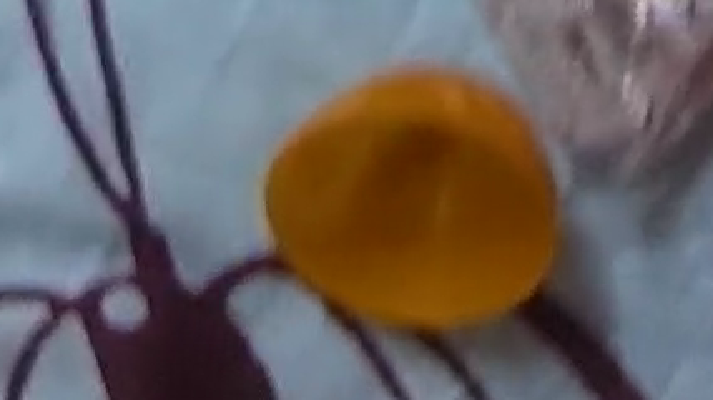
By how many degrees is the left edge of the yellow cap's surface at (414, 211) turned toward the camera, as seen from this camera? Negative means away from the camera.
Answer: -4
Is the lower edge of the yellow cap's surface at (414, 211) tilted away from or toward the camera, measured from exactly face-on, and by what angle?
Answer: Away by 32 deg
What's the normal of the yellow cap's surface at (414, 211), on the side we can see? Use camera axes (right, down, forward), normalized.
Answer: x=-0.11, y=0.52, z=-0.85
